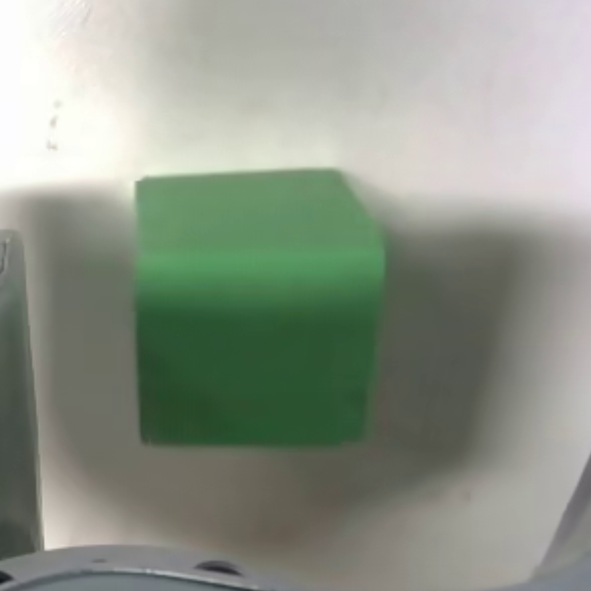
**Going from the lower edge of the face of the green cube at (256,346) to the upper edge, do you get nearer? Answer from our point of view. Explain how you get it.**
Normal (right, down, forward): [0.15, 0.45, -0.88]
Result: yes

